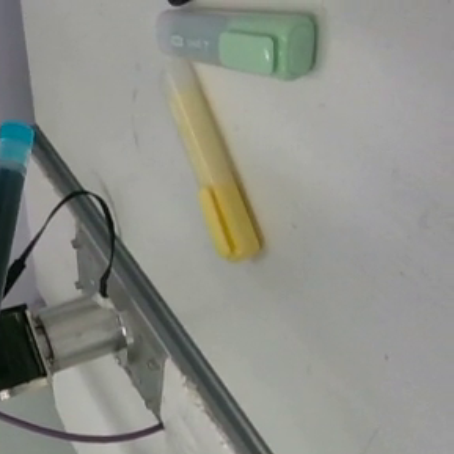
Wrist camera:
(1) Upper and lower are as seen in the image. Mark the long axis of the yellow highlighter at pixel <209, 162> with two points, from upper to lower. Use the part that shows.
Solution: <173, 59> and <242, 260>
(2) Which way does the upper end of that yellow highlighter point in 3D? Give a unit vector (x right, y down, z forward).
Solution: (-0.33, -0.91, 0.26)
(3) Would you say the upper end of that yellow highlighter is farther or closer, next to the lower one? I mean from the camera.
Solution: Farther.
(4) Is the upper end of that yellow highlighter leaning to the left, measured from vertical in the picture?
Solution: Yep.
